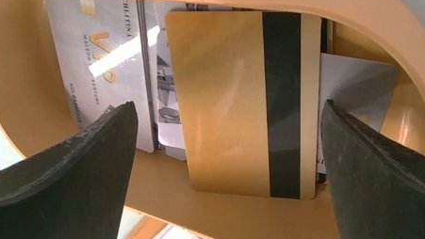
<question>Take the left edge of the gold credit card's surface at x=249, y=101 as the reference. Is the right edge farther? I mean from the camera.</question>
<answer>no</answer>
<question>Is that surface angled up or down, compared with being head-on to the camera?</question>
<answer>down</answer>
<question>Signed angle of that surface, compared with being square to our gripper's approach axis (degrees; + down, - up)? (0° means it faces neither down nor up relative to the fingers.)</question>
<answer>-23</answer>
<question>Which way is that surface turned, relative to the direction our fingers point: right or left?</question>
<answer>left</answer>
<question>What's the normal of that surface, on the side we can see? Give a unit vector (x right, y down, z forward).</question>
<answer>(-0.28, 0.56, -0.78)</answer>
